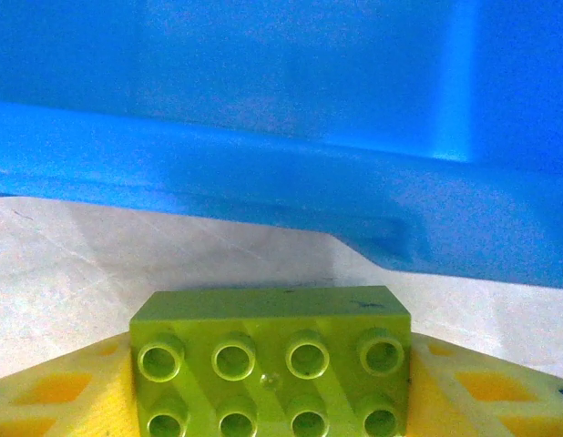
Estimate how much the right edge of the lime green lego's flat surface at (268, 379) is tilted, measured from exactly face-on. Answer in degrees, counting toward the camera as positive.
2
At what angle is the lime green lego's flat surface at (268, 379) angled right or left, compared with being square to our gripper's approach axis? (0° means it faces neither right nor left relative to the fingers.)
Left by 2°.
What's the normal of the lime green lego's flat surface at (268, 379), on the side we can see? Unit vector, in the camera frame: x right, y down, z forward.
[0.01, 0.02, -1.00]
